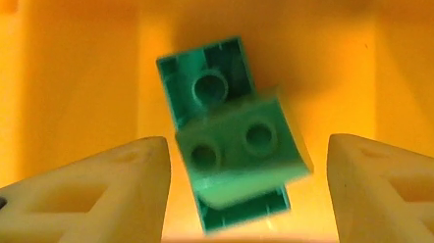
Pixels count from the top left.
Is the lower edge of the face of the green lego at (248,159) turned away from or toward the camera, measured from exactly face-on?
Away
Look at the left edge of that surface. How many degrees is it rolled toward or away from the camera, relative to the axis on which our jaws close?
3° toward
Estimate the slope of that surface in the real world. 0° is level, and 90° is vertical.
7°
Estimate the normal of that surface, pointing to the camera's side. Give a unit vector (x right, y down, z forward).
(-0.02, 0.25, -0.97)
